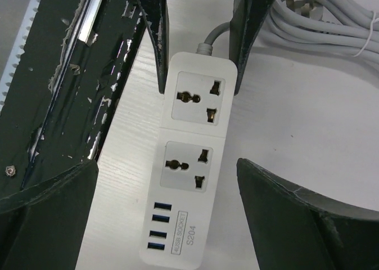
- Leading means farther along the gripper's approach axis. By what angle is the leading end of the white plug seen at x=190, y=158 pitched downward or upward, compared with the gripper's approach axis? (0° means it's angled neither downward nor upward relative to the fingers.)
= Up by 44 degrees.
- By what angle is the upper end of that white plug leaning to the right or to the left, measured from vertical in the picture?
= Right by 8 degrees.
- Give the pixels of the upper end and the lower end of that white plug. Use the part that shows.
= x=204, y=55 and x=173, y=269
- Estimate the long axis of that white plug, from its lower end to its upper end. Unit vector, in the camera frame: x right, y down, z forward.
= (0.14, -0.99, -0.07)
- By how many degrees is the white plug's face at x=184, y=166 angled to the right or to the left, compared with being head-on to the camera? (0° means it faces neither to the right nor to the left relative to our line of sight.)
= Right by 5 degrees.
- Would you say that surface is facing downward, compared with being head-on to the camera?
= Yes.
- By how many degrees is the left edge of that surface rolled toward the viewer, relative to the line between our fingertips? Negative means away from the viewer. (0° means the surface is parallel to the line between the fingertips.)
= 1
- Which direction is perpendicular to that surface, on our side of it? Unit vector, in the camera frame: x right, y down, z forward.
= (0.10, 0.08, -0.99)
